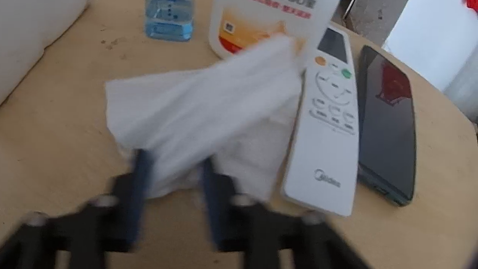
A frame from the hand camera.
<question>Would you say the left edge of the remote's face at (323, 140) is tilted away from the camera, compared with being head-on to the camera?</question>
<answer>No</answer>
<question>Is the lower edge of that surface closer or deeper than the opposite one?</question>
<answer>Closer</answer>
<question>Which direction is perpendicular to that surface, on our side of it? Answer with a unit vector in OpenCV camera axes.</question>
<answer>[0.23, -0.45, -0.86]</answer>
